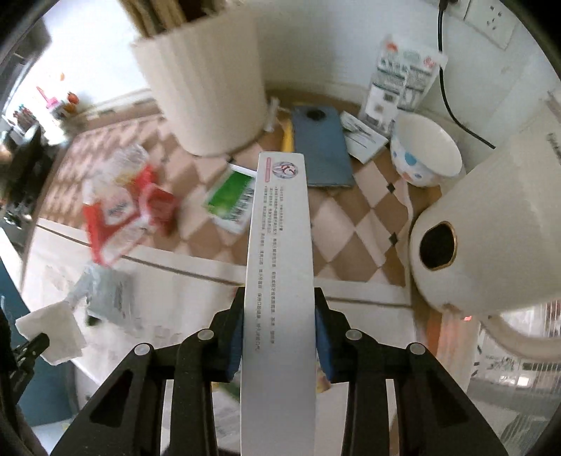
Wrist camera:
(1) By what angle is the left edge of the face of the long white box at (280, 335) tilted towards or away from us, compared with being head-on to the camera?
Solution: 3° towards
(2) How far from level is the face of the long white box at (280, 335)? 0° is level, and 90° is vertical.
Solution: 14°
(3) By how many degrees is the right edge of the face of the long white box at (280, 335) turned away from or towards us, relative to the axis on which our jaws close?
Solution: 3° away
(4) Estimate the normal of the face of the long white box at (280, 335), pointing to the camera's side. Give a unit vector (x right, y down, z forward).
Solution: (0.06, -0.54, -0.84)
